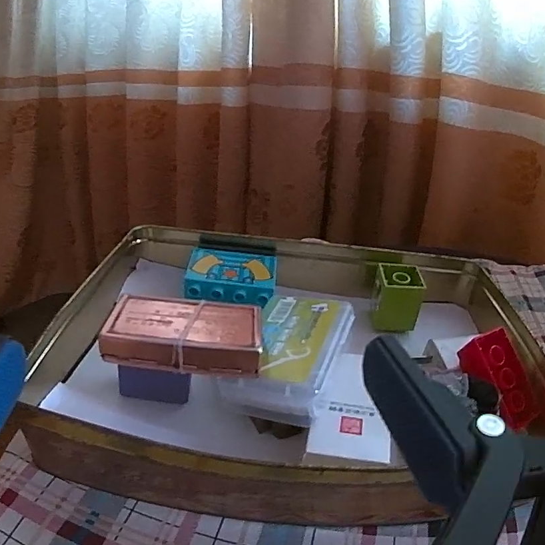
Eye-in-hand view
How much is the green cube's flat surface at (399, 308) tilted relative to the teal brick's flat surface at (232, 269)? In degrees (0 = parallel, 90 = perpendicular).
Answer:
83 deg
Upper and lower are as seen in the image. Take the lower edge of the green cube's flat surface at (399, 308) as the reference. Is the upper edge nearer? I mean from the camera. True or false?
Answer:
True
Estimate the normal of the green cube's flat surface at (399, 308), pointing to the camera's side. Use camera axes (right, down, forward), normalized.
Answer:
(-0.10, 0.49, -0.86)
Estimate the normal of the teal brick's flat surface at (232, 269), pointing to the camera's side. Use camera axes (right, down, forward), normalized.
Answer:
(0.12, -0.79, -0.60)
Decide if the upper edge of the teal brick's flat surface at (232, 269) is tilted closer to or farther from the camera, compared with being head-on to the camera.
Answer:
Farther
